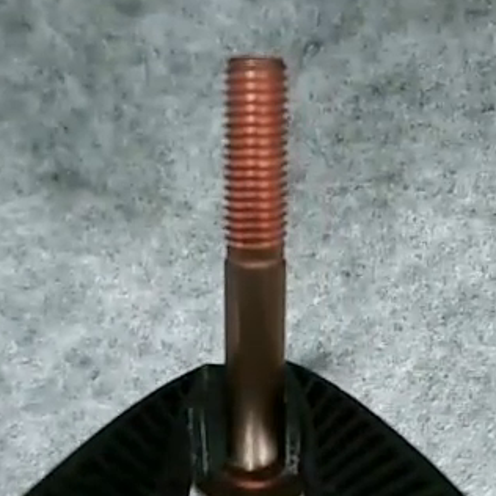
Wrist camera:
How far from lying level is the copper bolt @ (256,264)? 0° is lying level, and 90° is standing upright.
12 deg.

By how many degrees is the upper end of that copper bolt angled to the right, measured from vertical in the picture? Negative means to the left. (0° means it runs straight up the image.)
-1

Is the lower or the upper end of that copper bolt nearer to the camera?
Upper.

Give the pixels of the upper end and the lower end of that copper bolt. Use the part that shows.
(253,57) and (258,471)

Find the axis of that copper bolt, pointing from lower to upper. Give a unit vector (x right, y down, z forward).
[-0.02, -0.98, -0.19]

